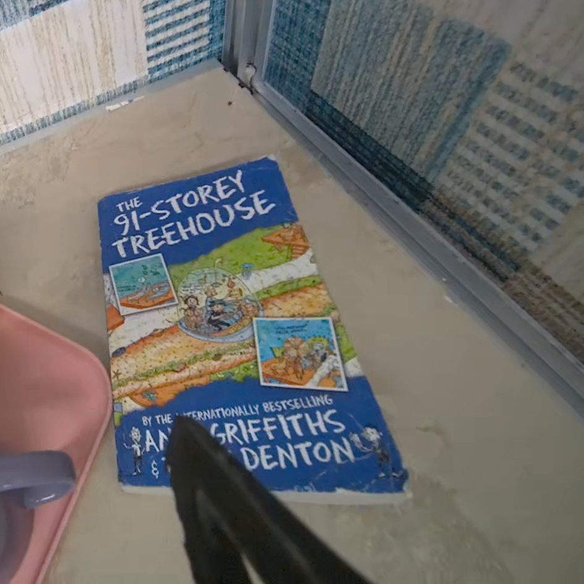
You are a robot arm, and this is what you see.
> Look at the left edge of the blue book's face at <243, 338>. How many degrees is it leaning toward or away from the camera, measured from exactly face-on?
1° toward
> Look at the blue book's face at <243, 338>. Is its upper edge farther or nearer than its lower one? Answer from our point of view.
farther
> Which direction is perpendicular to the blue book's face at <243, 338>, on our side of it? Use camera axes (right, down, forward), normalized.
x=0.07, y=-0.47, z=-0.88
